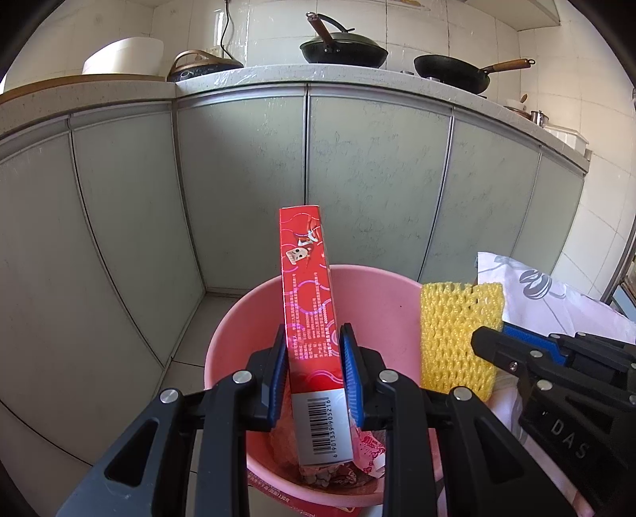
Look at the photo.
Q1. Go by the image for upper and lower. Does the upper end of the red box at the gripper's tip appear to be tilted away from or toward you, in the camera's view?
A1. Away from me

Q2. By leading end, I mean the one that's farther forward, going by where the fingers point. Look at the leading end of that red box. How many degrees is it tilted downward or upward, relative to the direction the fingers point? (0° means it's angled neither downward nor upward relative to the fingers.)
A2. Upward by 47°

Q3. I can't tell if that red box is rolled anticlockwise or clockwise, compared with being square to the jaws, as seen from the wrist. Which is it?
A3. Anticlockwise

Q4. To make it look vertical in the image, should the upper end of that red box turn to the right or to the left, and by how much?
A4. Turn it to the right by 6°

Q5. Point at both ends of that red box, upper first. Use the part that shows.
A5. <298, 206> and <328, 464>

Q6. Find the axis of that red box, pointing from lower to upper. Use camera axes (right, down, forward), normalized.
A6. [-0.12, -0.86, 0.49]

